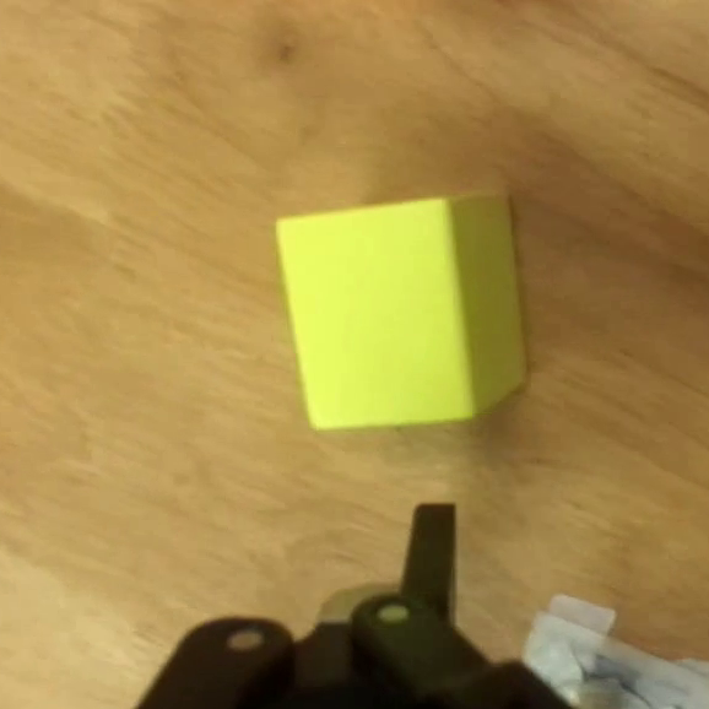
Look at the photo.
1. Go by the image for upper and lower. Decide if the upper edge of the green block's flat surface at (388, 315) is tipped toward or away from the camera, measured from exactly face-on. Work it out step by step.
Normal (right, down, forward): [-0.30, 0.19, -0.94]
Result: toward
